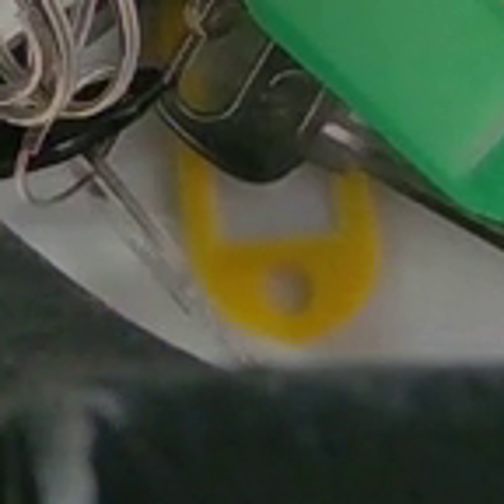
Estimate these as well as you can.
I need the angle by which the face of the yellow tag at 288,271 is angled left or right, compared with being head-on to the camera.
Right by 1 degree.
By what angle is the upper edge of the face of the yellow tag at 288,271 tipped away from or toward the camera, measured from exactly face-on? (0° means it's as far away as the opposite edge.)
Away by 9 degrees.
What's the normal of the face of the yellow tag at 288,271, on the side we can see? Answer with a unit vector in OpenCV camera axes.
[-0.01, -0.16, -0.99]
